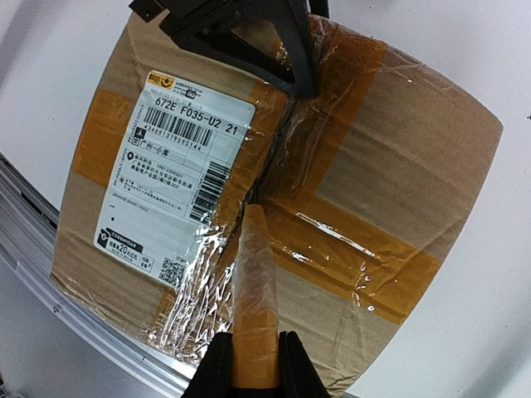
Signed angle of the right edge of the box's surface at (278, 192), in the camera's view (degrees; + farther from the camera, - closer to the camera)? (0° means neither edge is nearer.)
-3
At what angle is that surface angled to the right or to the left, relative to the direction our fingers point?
To the left by 8 degrees.
